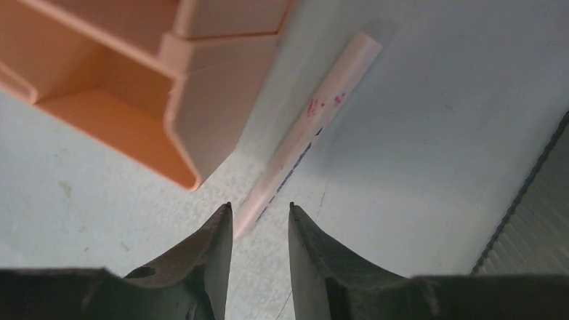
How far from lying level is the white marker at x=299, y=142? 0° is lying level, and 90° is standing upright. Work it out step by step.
Ends: upper x=372, y=38; lower x=233, y=235
Axis, lower to upper (right, down, forward): [0.51, -0.73, -0.45]
Up: [-0.20, 0.39, -0.90]
Result: 1°
